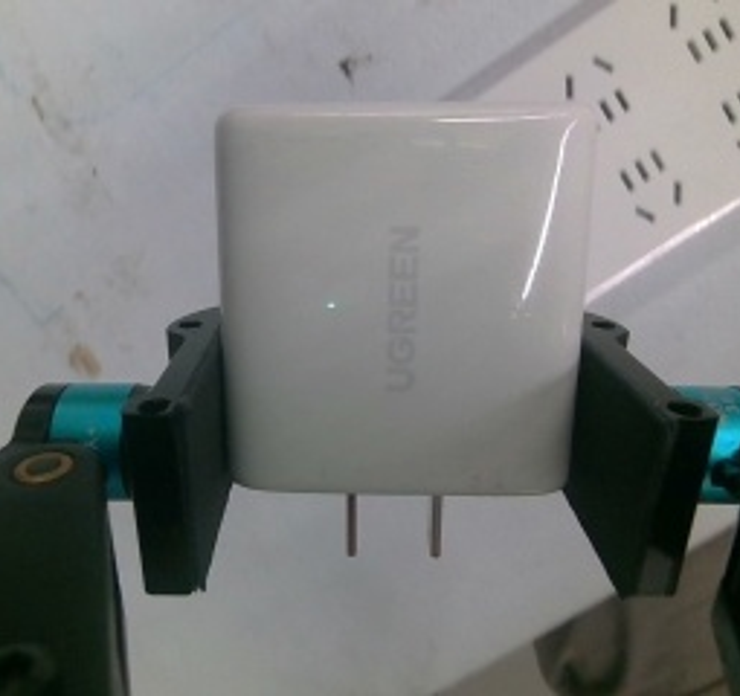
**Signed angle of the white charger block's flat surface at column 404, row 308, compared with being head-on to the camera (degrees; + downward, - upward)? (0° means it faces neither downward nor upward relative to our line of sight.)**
10

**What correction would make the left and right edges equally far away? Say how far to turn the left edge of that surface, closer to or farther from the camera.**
Turn it 6° farther from the camera

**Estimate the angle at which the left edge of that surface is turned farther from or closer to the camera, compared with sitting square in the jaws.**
0°

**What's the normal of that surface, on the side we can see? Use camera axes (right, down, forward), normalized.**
(0.05, 0.23, -0.97)

